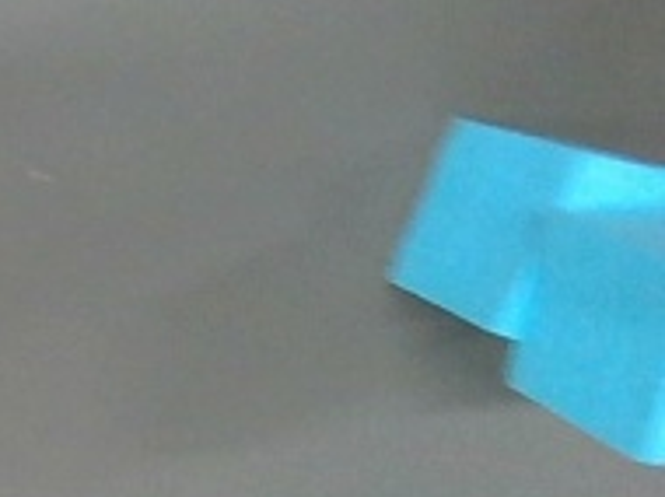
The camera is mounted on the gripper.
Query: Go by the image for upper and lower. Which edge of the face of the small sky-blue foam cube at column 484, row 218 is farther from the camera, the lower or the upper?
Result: upper
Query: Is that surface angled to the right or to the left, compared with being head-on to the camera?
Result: left
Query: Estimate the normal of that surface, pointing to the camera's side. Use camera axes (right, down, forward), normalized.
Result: x=-0.81, y=-0.18, z=-0.56
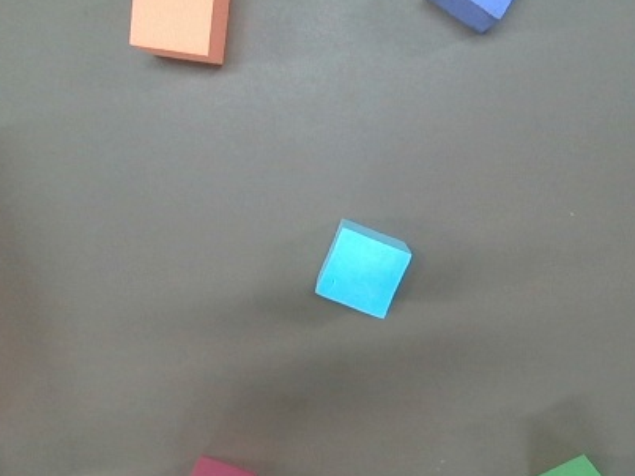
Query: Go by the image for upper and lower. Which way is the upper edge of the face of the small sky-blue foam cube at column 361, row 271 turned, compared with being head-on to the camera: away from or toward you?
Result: toward
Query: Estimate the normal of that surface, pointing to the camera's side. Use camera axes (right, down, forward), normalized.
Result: x=-0.07, y=0.16, z=-0.99
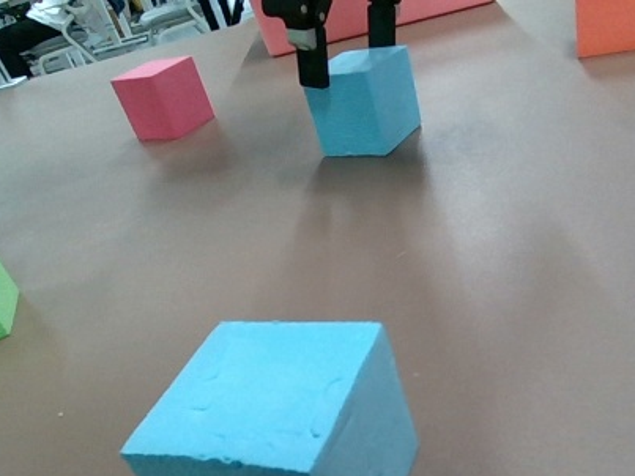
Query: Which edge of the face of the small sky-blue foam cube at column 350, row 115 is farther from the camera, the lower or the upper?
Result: lower
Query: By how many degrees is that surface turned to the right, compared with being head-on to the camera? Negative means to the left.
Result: -32
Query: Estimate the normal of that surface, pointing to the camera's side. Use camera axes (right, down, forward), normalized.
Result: x=-0.52, y=0.53, z=-0.67
